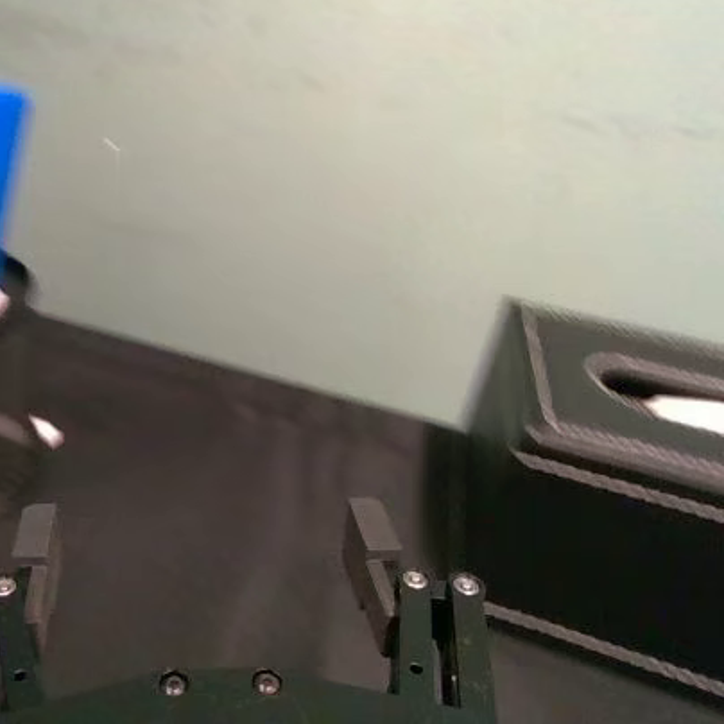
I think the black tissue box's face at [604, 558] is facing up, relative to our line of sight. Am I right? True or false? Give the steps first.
Normal (right, down, forward): (-0.14, 0.46, -0.88)
Result: False.

